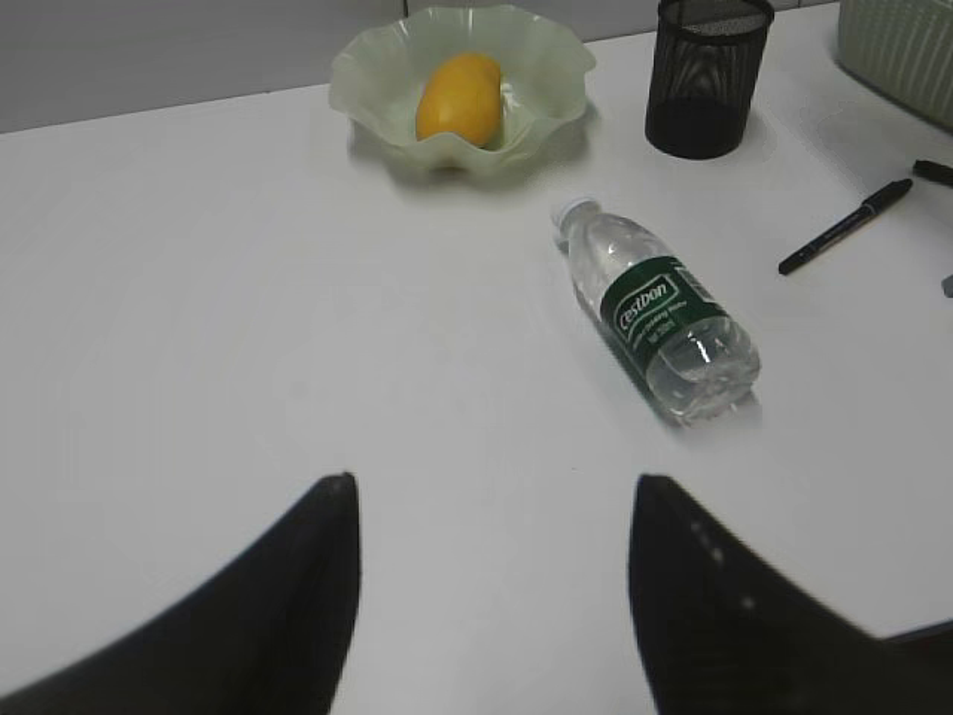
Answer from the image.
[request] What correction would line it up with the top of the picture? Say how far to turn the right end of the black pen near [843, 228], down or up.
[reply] turn it down by 35 deg
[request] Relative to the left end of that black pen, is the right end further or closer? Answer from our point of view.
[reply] further
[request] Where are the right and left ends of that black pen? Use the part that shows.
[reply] [911, 180] and [780, 273]
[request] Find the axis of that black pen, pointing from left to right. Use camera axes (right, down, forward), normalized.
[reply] x=0.80, y=-0.51, z=0.32
